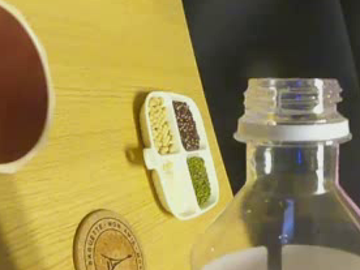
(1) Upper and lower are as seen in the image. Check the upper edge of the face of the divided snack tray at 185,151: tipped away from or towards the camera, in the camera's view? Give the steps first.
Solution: Normal (right, down, forward): [0.83, -0.34, -0.44]
Result: away
